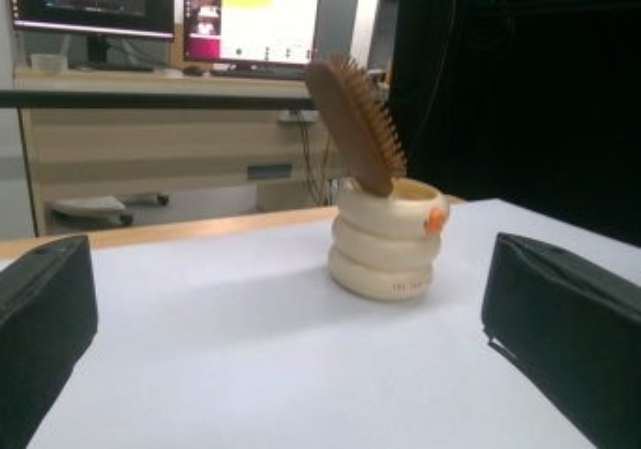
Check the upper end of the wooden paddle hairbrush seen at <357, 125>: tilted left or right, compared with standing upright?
Left
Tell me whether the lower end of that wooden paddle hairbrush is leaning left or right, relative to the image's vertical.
Right
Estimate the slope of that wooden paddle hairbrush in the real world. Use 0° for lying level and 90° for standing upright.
57 deg
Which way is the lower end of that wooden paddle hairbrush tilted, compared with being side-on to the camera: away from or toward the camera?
Away
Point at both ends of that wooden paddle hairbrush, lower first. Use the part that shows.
<389, 194> and <325, 54>
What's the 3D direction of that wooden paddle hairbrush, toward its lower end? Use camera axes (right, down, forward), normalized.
(0.43, 0.81, 0.41)
